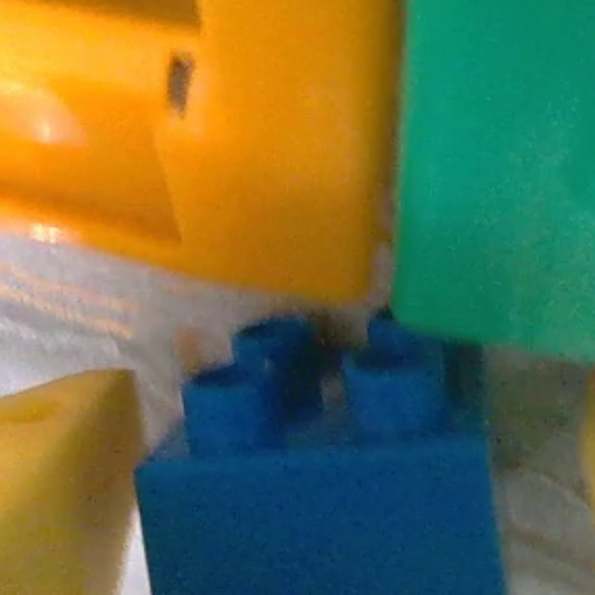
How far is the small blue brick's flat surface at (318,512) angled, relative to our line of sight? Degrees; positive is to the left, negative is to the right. 11
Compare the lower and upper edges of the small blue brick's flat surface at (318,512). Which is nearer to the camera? upper
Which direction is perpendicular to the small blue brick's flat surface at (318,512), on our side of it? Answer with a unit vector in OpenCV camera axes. x=-0.20, y=0.20, z=-0.96
